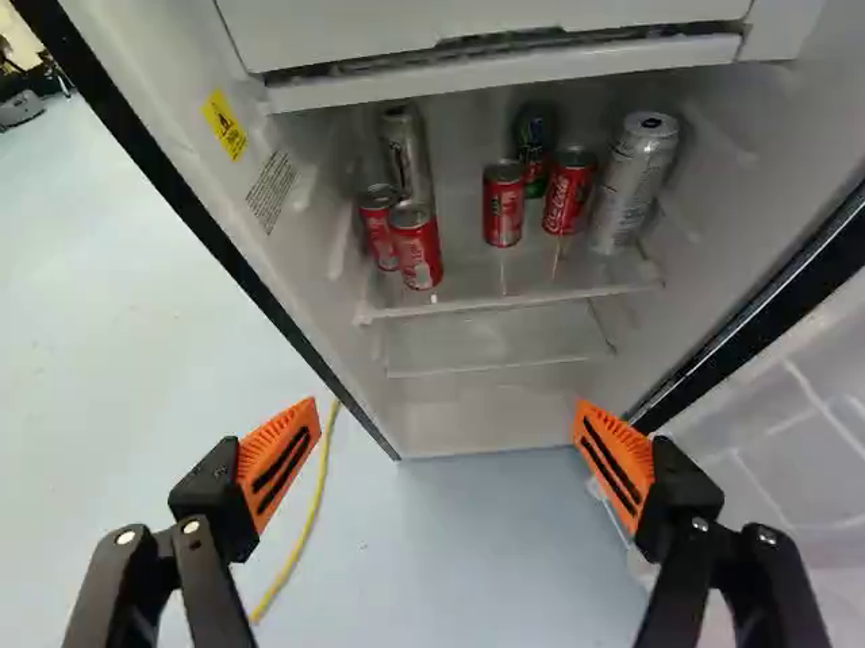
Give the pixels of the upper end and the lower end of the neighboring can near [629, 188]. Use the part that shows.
[658, 112] and [603, 253]

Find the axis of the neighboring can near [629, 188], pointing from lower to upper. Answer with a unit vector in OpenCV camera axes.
[-0.09, -0.64, -0.76]

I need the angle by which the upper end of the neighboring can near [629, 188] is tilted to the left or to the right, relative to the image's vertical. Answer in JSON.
{"direction": "right", "degrees": 21}

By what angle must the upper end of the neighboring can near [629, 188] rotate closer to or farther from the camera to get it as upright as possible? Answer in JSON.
{"turn": "closer", "degrees": 3}

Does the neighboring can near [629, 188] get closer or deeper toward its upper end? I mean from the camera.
closer

